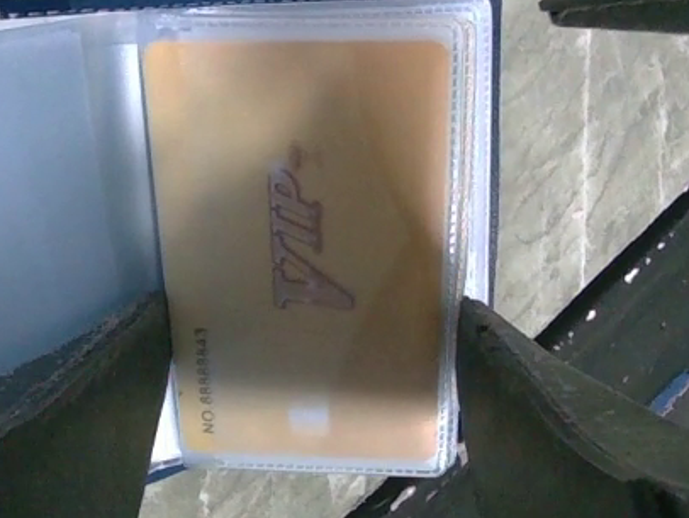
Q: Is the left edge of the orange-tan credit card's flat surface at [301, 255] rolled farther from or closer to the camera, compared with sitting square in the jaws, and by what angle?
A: 3 degrees farther from the camera
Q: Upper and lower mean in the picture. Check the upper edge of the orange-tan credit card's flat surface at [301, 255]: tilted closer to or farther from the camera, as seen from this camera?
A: Closer to the camera
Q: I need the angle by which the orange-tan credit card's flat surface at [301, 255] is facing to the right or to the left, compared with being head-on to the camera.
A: 7 degrees to the left
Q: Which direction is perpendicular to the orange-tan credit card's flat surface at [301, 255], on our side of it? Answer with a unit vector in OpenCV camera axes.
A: (-0.06, 0.36, -0.93)
